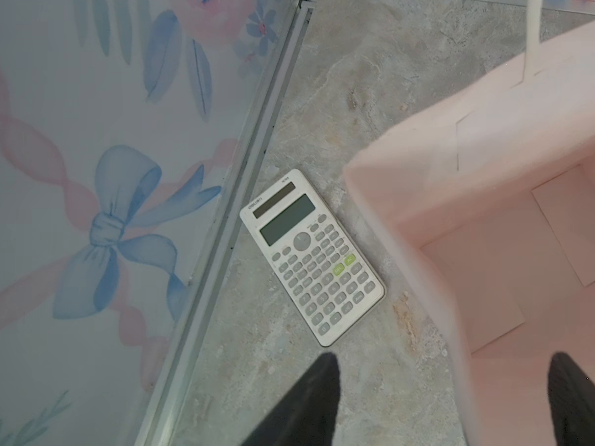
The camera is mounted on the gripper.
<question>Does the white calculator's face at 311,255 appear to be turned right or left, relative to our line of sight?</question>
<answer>left</answer>
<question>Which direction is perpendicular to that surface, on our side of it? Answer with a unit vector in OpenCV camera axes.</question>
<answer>(-0.43, -0.20, -0.88)</answer>
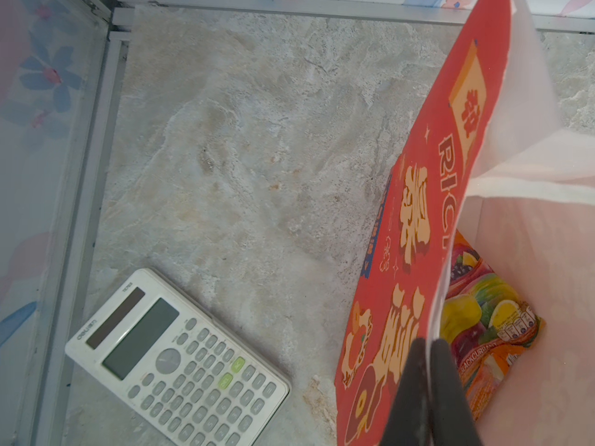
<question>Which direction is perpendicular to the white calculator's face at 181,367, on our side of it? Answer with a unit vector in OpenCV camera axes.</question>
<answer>(-0.23, -0.12, -0.97)</answer>
